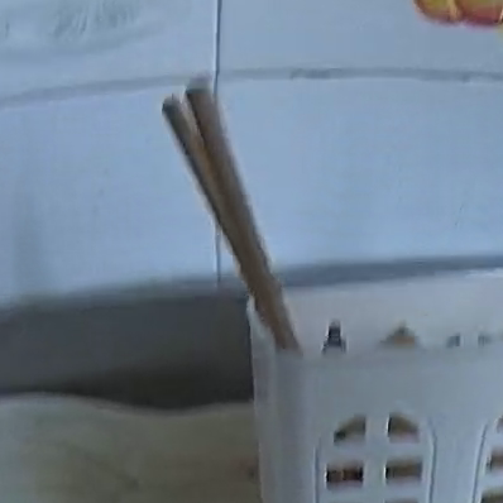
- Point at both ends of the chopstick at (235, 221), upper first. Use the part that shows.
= (181, 88) and (292, 353)
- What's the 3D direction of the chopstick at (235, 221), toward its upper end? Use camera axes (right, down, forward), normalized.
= [-0.40, -0.91, -0.08]
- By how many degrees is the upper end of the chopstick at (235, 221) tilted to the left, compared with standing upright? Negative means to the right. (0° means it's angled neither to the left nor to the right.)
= 21
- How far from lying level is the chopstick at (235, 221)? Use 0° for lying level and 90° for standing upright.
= 66 degrees.
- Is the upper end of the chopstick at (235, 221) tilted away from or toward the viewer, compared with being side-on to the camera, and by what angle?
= Toward by 2 degrees.
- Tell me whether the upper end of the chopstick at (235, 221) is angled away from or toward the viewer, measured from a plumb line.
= Away.
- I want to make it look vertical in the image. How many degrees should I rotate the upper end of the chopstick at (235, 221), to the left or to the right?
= Turn it right by 23 degrees.
